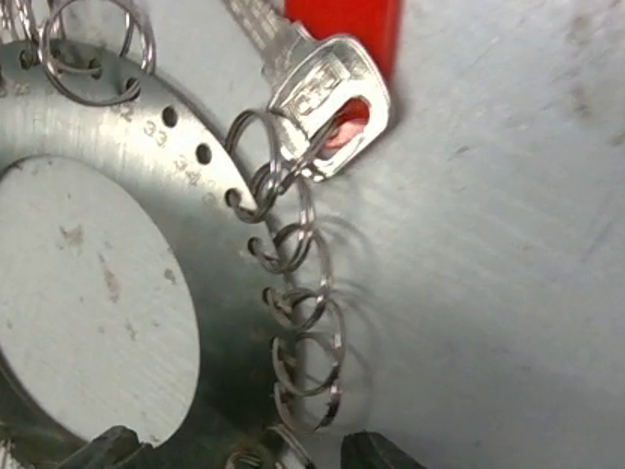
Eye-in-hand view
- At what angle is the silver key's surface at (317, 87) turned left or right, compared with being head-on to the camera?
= 28 degrees left.
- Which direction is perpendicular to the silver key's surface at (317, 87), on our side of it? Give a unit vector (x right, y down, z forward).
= (-0.47, 0.19, -0.86)
